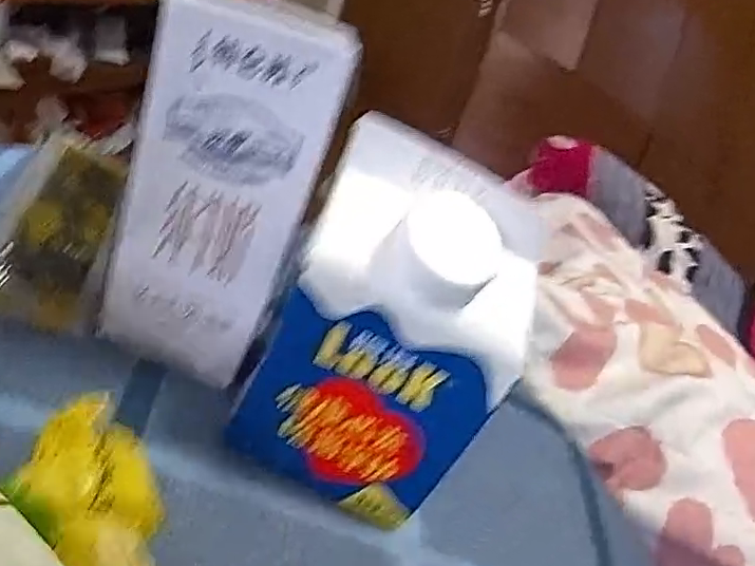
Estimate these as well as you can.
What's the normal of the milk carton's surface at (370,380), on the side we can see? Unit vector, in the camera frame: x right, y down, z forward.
(0.00, 0.40, -0.91)
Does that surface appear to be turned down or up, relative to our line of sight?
Down
